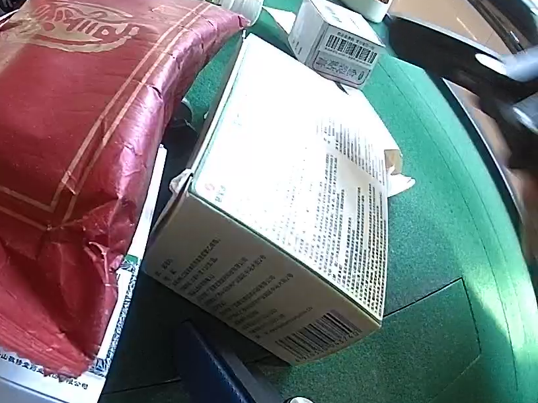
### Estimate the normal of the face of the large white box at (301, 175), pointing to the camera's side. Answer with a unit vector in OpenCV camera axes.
x=0.51, y=-0.53, z=-0.67

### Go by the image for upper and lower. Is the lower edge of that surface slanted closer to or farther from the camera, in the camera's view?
Closer.

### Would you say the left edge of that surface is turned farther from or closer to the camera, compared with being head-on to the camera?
Closer.

